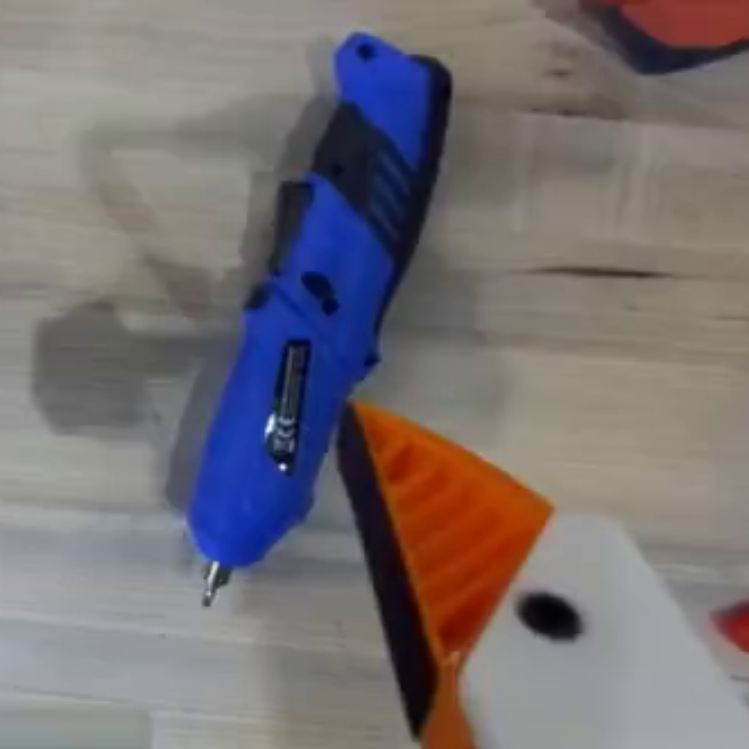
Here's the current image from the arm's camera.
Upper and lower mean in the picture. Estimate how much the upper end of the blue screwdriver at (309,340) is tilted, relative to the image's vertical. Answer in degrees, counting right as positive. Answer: 22
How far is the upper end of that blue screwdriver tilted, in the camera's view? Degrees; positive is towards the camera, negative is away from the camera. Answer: 4
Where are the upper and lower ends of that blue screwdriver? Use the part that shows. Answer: (424,50) and (204,605)
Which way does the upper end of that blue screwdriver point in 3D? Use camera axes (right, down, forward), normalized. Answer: x=0.37, y=-0.93, z=-0.07
